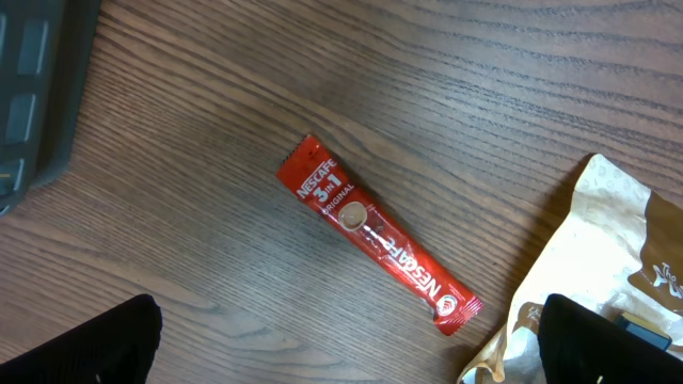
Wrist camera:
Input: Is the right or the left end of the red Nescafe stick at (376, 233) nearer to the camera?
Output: Left
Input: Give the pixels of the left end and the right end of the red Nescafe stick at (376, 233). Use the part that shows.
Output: (289, 154) and (470, 319)
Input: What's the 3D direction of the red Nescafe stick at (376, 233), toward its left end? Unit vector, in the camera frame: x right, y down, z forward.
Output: (-0.73, -0.67, -0.11)
